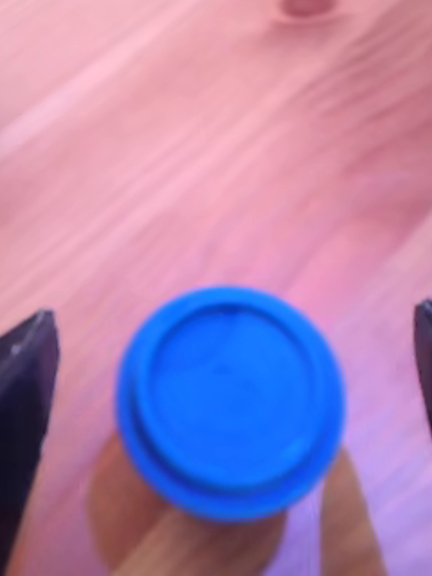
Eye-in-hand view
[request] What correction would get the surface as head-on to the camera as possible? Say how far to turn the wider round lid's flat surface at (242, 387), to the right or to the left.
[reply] turn it 3° left
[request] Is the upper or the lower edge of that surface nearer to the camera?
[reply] lower
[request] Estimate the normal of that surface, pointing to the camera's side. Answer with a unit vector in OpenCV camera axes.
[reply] x=0.02, y=-0.46, z=-0.89
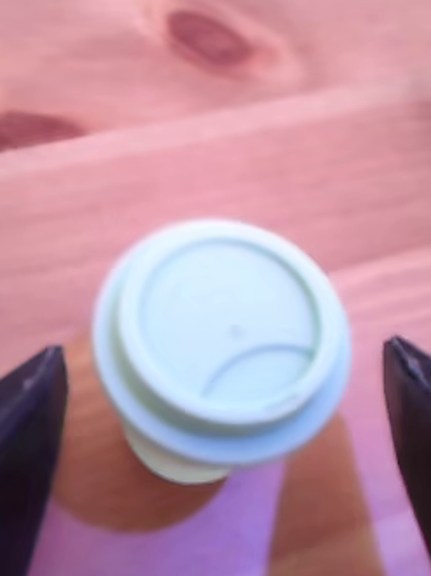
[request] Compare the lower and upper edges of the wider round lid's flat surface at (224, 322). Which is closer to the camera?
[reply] lower
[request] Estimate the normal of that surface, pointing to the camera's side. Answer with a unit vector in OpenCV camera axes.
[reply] x=0.14, y=-0.43, z=-0.89
